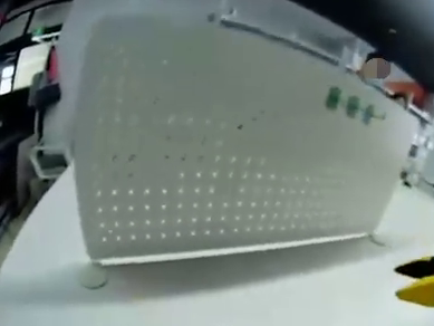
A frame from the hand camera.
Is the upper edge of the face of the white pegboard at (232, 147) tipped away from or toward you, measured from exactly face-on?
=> Toward.
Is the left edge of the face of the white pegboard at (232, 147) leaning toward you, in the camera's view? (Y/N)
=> Y
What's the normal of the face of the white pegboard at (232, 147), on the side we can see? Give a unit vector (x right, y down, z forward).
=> x=0.26, y=0.30, z=-0.92
